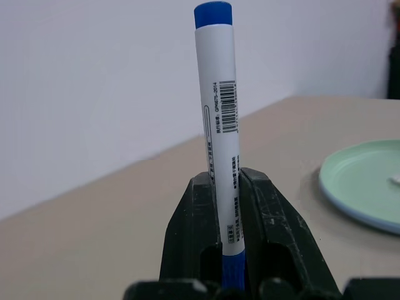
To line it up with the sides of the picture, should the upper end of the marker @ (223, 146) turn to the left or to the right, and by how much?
Turn it 5° right.

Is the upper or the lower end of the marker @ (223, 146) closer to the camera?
Upper.

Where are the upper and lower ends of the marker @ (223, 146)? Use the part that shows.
(211, 2) and (235, 289)

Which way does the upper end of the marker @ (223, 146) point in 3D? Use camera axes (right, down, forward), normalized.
[-0.10, -0.97, -0.23]

